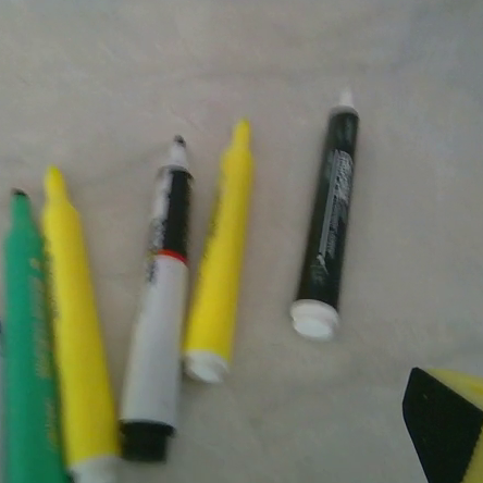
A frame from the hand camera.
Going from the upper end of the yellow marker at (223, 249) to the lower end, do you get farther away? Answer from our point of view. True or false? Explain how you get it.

Ends: lower (201, 381); upper (244, 120)
Axis, upper to lower (right, down, forward): (-0.11, 0.80, -0.59)
Result: false

